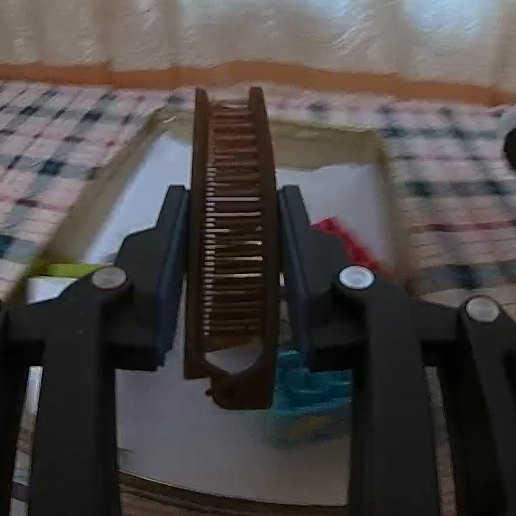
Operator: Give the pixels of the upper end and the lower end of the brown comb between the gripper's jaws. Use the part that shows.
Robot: (235, 87) and (229, 409)
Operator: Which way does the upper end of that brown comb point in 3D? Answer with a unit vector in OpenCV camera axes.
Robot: (-0.02, -0.93, 0.37)
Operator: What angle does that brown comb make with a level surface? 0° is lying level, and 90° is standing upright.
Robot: 22°
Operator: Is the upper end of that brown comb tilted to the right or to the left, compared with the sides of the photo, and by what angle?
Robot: 1° to the right
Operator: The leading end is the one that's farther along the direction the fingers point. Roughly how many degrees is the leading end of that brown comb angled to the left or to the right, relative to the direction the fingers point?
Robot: 1° to the right
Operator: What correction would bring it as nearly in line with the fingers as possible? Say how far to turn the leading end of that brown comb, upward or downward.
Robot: Turn it 30° downward
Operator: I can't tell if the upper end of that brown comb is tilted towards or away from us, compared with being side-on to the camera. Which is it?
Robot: Away from us
